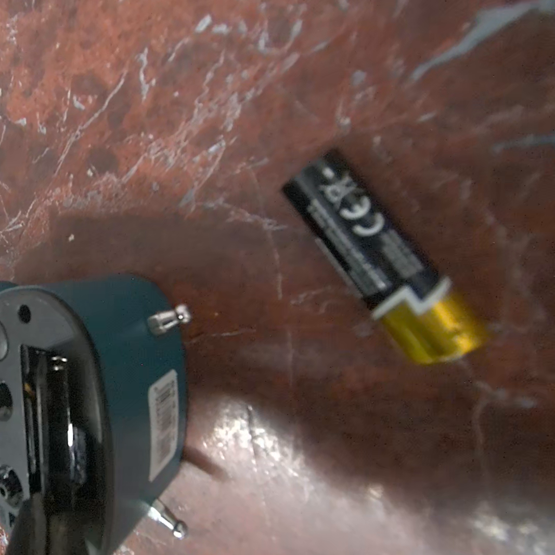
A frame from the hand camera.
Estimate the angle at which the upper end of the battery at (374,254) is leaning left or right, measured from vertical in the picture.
39° left

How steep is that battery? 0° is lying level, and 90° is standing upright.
2°

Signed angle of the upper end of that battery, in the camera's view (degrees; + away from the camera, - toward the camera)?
-4

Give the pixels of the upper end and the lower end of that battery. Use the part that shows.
(304,168) and (458,357)

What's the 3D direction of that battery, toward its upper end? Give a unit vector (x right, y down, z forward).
(-0.55, -0.83, -0.01)

